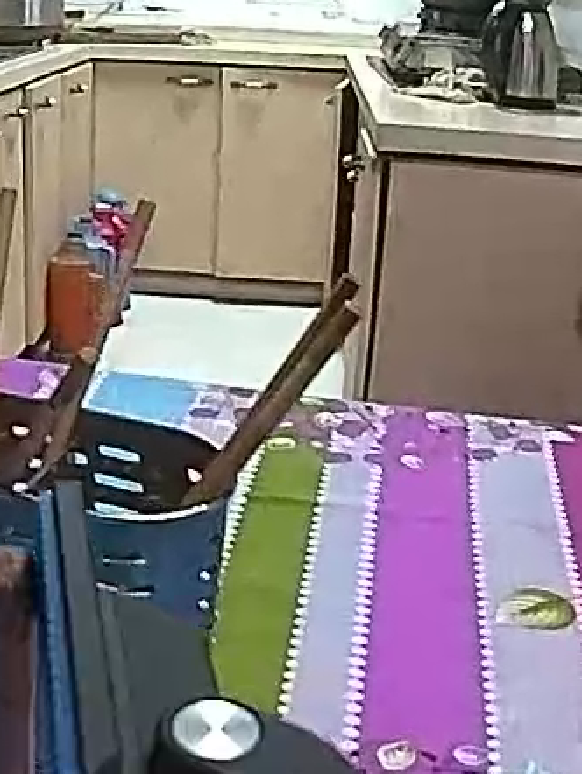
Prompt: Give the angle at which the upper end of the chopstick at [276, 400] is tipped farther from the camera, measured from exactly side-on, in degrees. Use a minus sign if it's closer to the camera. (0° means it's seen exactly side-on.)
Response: -19

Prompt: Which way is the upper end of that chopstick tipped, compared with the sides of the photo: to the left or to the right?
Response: Right

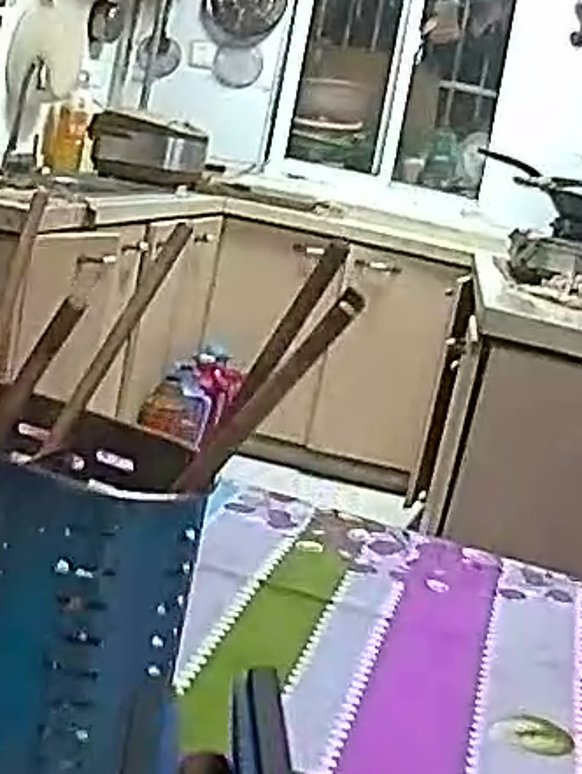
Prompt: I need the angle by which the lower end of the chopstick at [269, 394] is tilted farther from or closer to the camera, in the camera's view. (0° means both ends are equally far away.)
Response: 15° farther

